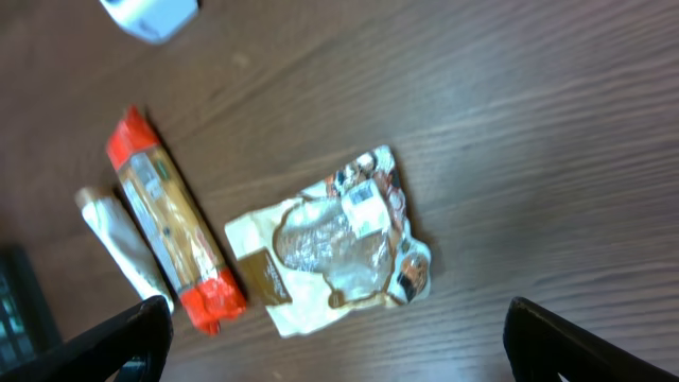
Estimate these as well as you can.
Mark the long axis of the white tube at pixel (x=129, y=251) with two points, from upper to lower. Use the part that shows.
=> (x=87, y=186) and (x=170, y=313)
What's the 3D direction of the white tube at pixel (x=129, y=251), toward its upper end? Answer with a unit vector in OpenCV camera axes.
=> [-0.62, -0.78, 0.13]
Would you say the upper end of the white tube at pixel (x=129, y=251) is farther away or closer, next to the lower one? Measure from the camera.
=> Farther away.
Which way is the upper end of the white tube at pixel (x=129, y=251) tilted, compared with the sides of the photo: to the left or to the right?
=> To the left.
